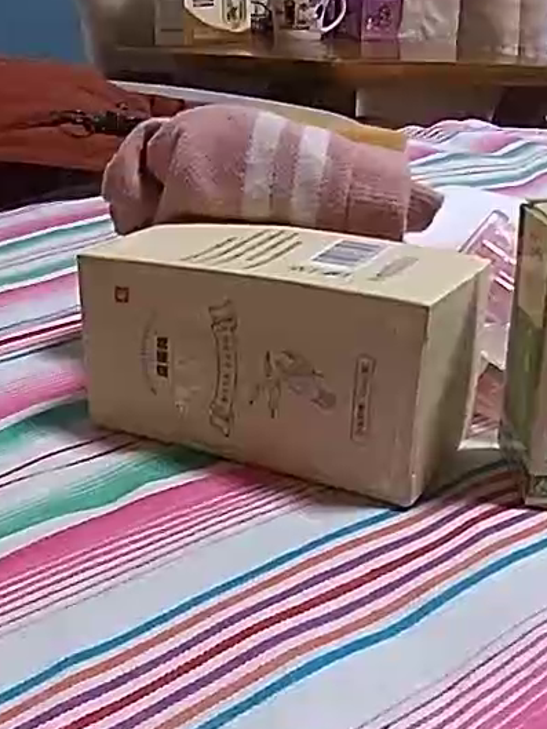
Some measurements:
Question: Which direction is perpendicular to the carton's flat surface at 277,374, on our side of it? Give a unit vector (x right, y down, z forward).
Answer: (-0.48, 0.28, -0.83)

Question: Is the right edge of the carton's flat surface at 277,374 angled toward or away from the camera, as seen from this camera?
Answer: Toward the camera.

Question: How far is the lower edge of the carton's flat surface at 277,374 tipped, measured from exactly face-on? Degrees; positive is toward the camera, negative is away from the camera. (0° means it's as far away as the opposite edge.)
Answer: -19

